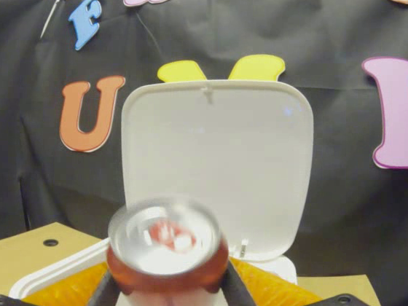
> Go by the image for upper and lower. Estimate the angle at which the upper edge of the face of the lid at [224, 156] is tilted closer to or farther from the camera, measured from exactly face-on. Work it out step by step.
Normal (right, down, forward): x=-0.28, y=0.09, z=-0.96
Result: 6 degrees closer
